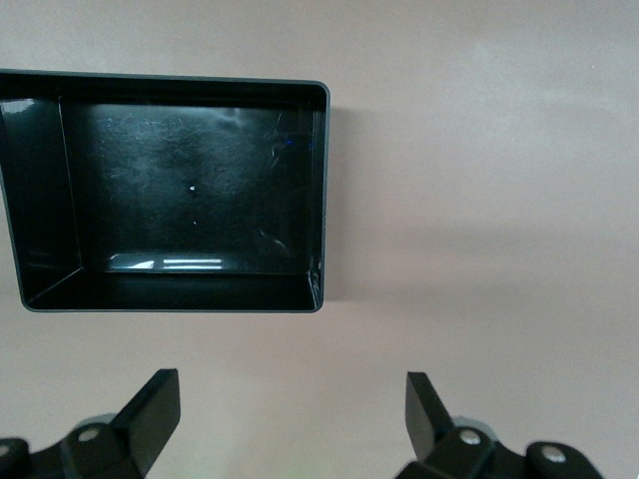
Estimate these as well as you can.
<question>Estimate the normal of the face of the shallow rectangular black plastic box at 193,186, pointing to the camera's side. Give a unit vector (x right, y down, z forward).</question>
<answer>x=0.05, y=0.25, z=-0.97</answer>
